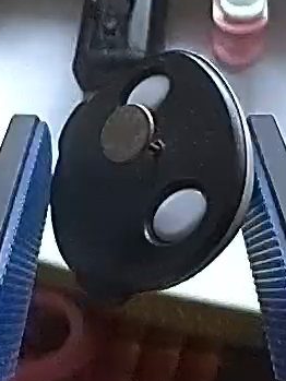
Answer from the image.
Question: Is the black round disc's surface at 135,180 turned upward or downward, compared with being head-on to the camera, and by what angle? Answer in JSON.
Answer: {"direction": "up", "degrees": 14}

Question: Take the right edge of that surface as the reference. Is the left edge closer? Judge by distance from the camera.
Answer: no

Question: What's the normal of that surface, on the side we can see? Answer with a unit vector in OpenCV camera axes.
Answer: [-0.50, -0.19, -0.84]

